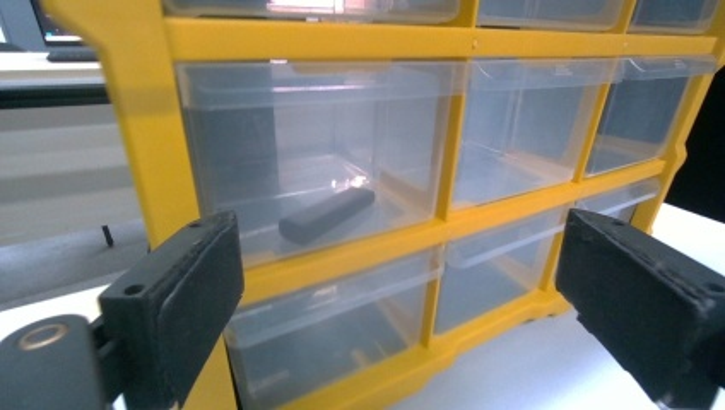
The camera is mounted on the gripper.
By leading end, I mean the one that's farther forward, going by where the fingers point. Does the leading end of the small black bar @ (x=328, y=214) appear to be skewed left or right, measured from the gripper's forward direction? right
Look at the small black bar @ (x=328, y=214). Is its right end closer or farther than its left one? farther
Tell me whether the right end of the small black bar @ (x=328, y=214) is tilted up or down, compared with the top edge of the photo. up
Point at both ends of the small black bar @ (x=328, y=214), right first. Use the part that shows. (x=373, y=191) and (x=282, y=237)
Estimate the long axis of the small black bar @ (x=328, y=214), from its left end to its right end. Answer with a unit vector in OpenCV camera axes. x=0.84, y=-0.43, z=0.34
